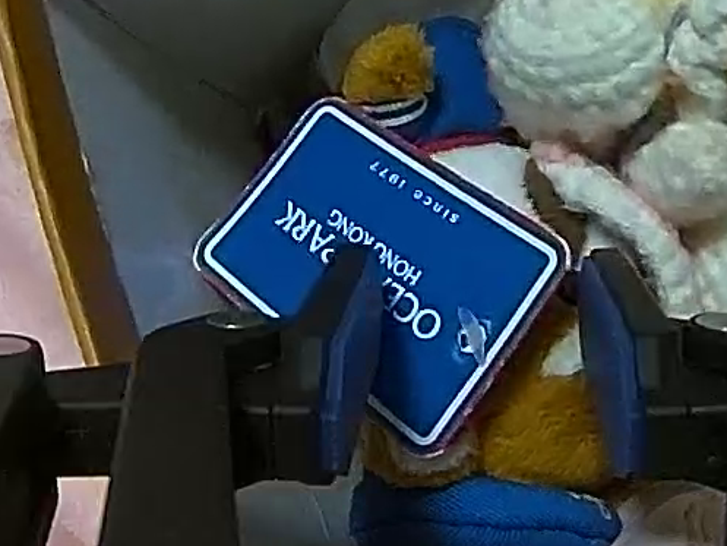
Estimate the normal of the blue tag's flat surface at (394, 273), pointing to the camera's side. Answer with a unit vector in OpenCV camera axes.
(-0.45, -0.30, -0.84)
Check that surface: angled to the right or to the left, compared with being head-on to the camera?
Left
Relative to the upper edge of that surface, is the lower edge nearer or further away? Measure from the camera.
Nearer
